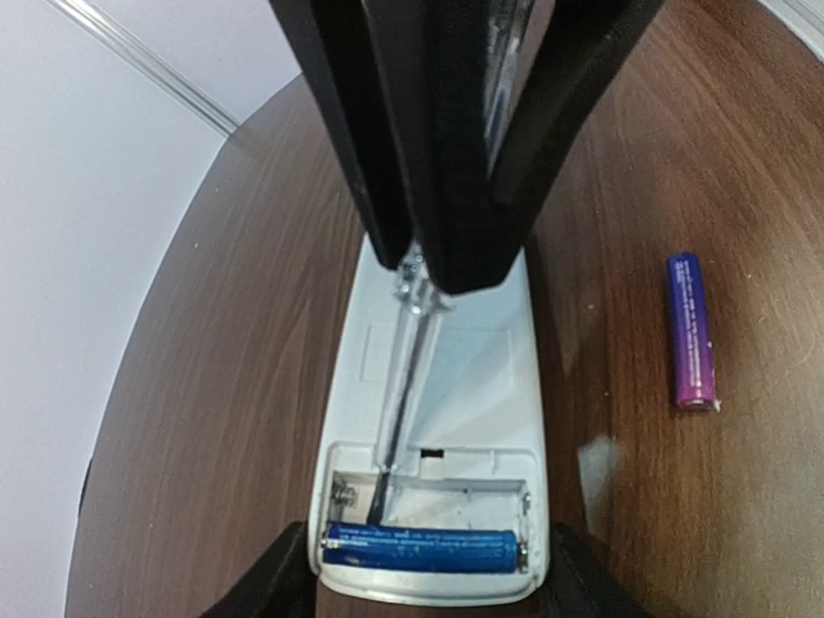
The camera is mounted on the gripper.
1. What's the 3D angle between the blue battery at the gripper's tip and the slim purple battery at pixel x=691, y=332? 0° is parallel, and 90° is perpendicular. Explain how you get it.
Ends: right x=518, y=552; left x=324, y=542
Axis, left to right (right, down, forward): [1.00, 0.04, -0.06]
Other ends: upper x=680, y=253; lower x=696, y=412
Other axis, lower to upper: [0.18, -0.88, 0.45]
Result: 83°
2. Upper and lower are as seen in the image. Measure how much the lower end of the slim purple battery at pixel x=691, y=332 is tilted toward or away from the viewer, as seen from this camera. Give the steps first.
Ends: lower x=696, y=412; upper x=680, y=253
Axis, upper to lower (right, down, forward): [-0.18, 0.88, -0.45]
Result: 26° toward
